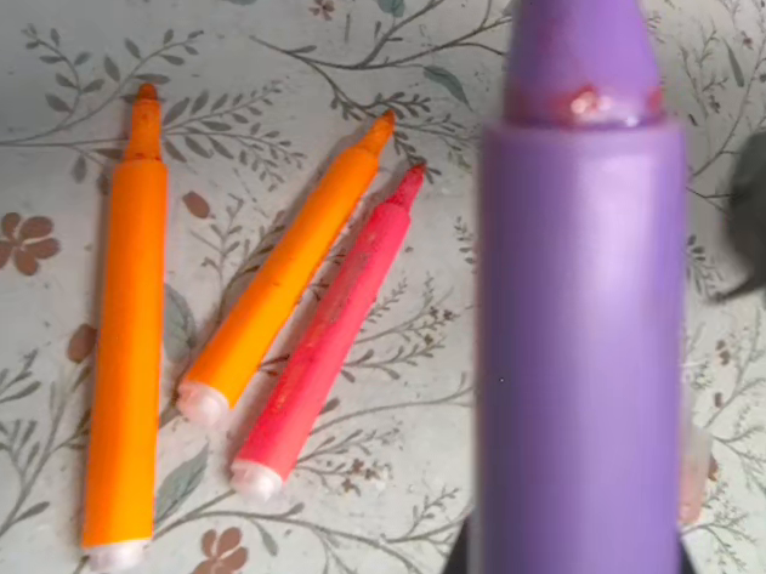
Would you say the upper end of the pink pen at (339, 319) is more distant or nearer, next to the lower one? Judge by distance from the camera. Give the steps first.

Ends: upper (420, 165); lower (246, 496)
Axis, lower to upper (right, down, forward): x=0.40, y=-0.77, z=0.49
Result: More distant

